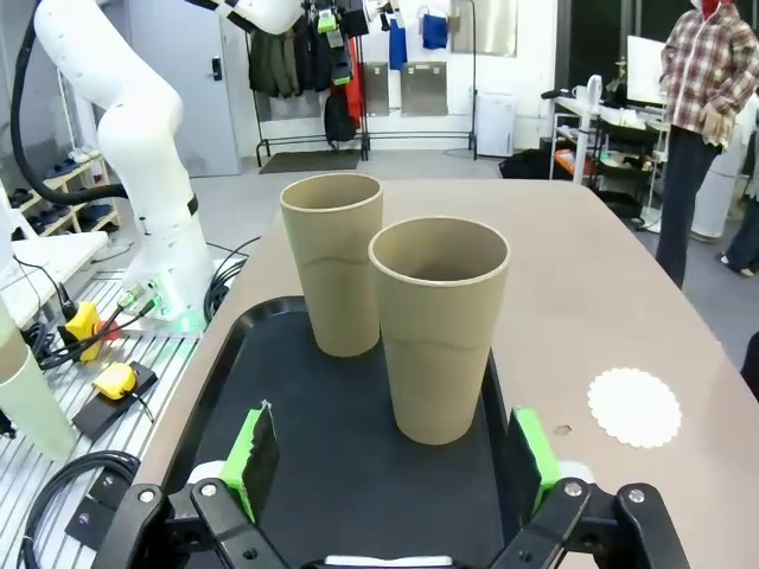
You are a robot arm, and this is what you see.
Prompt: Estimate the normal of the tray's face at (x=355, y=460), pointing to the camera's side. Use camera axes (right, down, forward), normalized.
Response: x=-0.05, y=-0.83, z=-0.55

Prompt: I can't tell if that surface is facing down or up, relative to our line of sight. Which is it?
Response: up

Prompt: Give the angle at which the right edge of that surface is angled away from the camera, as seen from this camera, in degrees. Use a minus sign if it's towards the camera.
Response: -6

